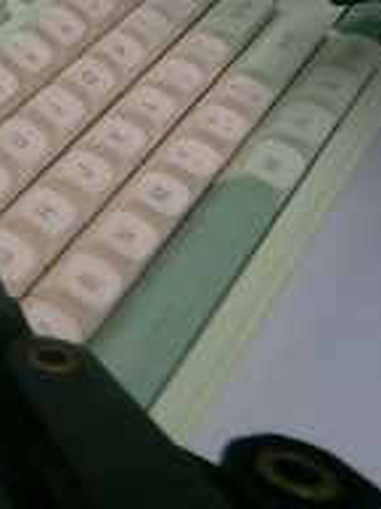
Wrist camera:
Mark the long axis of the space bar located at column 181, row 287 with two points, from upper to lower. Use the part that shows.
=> column 257, row 183 and column 111, row 383
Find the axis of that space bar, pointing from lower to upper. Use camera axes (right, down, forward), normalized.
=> x=0.39, y=-0.60, z=0.70
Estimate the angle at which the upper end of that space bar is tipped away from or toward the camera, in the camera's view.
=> Away by 43 deg.
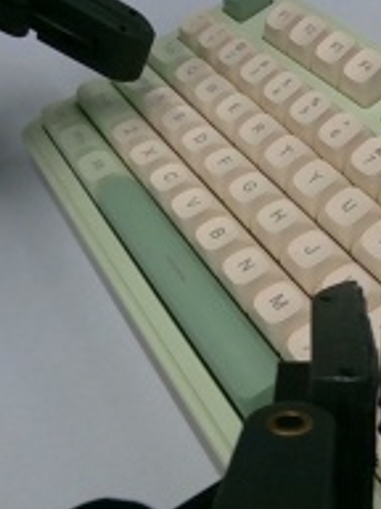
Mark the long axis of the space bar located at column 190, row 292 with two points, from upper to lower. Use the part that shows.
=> column 103, row 180 and column 271, row 399
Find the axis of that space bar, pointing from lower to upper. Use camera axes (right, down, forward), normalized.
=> x=-0.45, y=-0.56, z=0.69
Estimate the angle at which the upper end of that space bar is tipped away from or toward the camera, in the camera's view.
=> Away by 44 deg.
